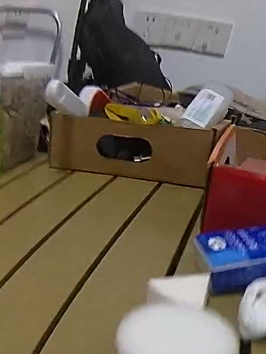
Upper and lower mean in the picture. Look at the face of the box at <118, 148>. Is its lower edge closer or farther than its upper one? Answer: farther
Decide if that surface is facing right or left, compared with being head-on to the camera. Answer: left
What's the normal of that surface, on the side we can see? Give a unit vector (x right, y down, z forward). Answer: [-0.29, 0.29, -0.91]
